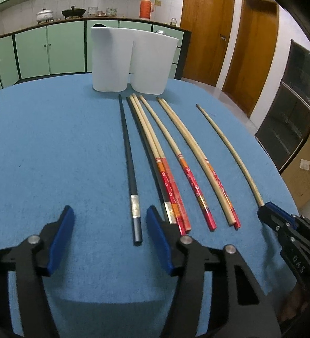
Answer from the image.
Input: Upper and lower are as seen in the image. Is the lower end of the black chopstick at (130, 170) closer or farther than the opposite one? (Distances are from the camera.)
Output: closer
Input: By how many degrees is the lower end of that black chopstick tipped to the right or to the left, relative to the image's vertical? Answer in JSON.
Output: {"direction": "right", "degrees": 7}
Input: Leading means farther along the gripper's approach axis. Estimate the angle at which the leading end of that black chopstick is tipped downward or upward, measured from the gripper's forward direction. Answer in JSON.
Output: {"direction": "up", "degrees": 36}
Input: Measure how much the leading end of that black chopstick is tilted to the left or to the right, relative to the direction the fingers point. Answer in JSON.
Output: {"direction": "left", "degrees": 1}
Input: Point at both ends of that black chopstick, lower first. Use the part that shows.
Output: (138, 246) and (119, 94)
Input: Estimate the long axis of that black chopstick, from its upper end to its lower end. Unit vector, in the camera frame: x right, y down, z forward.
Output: [0.19, 0.77, -0.61]
